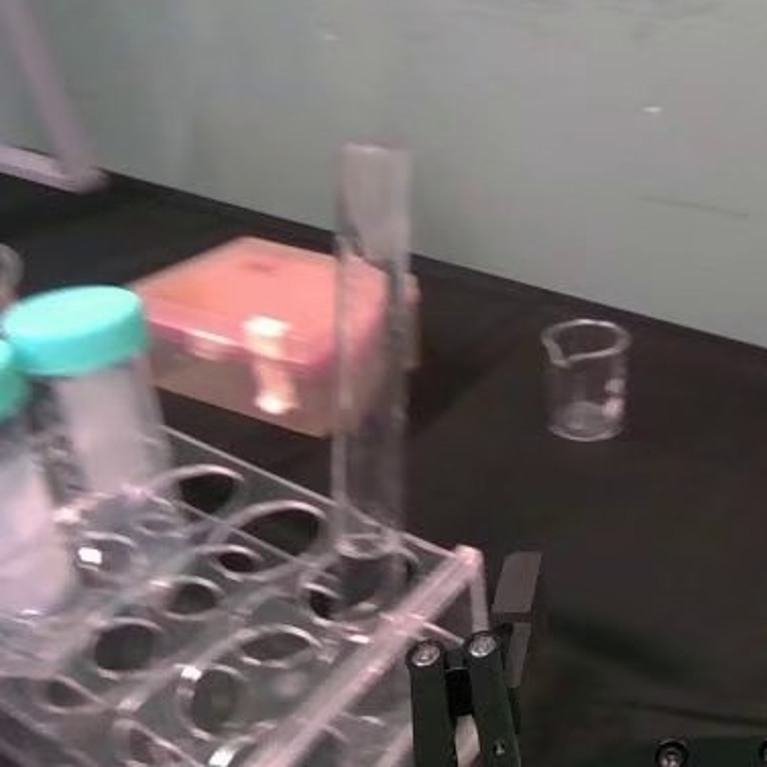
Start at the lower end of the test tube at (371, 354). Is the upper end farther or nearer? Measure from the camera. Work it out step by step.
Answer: Ends: upper (375, 145); lower (368, 570)
Axis, lower to upper (right, down, forward): (0.00, -0.95, -0.30)
Result: nearer
